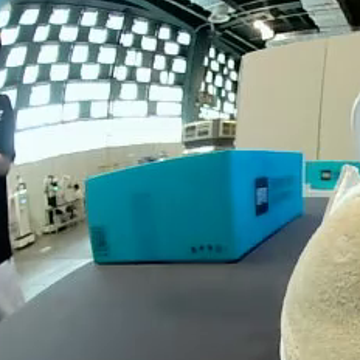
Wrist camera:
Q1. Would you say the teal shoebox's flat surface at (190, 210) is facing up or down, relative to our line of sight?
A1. down

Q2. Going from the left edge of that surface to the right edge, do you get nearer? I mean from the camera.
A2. yes

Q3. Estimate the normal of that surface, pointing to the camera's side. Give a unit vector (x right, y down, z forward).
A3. [-0.56, 0.11, -0.82]

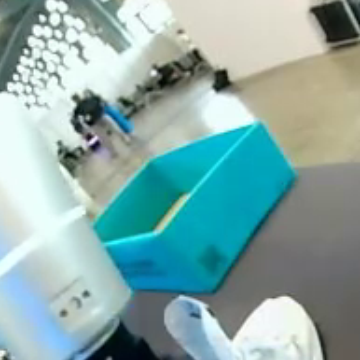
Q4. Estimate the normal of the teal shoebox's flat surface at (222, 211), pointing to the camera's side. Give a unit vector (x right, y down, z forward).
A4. [0.57, -0.16, -0.81]

